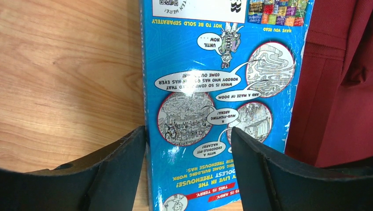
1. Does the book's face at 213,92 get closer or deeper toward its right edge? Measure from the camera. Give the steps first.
Normal (right, down, forward): x=0.32, y=0.28, z=-0.90
Result: Deeper
